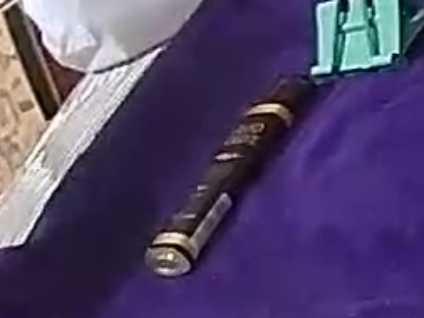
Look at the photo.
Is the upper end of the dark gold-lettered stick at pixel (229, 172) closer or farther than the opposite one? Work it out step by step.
Ends: upper (306, 74); lower (158, 276)
Axis, lower to upper (right, down, forward): (0.57, -0.71, 0.41)
Result: Farther
